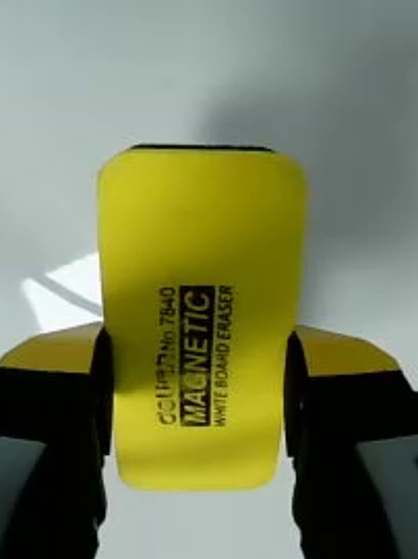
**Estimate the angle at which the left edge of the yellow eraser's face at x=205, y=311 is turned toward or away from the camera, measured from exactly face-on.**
3° toward the camera

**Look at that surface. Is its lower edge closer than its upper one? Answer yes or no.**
no

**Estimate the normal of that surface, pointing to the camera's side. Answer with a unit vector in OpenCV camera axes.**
(0.05, 0.30, -0.95)

